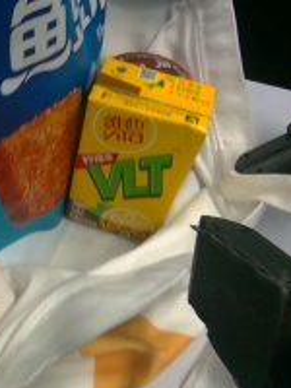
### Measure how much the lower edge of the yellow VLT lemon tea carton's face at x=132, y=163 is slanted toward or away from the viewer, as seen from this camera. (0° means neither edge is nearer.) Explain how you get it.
Normal (right, down, forward): [-0.18, 0.69, -0.70]
Result: 41° away

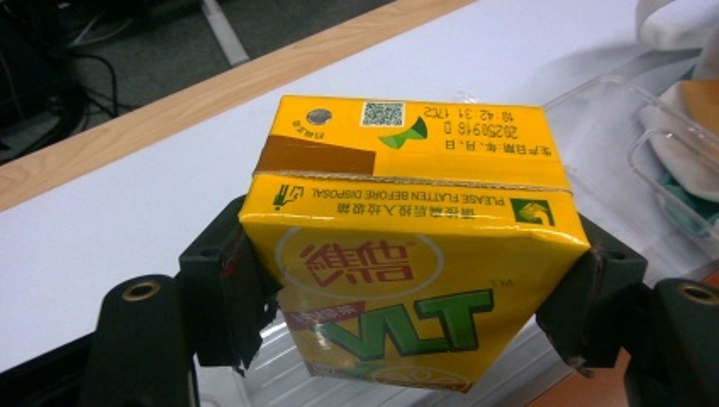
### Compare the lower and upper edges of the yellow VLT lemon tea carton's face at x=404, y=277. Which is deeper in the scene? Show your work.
Normal (right, down, forward): [-0.09, 0.72, -0.69]
Result: lower

